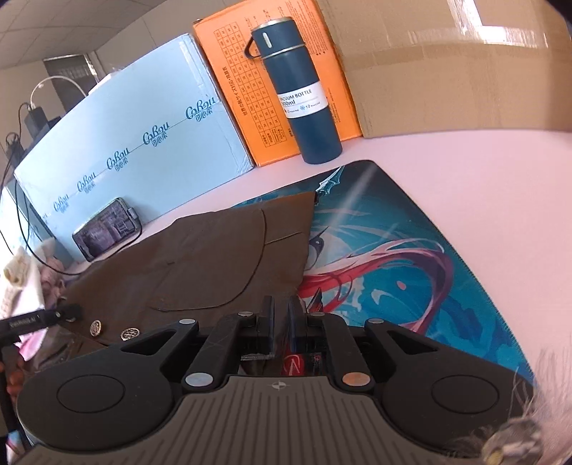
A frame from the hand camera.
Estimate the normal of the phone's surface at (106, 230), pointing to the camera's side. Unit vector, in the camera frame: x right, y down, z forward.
(0.13, 0.35, -0.93)
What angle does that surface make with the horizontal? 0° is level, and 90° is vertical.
78 degrees
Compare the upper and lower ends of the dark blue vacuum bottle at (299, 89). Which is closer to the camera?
Upper
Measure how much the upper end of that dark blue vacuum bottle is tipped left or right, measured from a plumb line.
Left by 1 degree
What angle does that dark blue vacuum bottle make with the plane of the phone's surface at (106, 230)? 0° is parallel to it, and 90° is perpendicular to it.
13 degrees
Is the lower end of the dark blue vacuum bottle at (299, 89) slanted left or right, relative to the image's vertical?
Right
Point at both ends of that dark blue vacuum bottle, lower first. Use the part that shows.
(325, 161) and (270, 20)
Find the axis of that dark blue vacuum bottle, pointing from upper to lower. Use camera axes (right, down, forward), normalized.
(0.35, 0.74, 0.57)
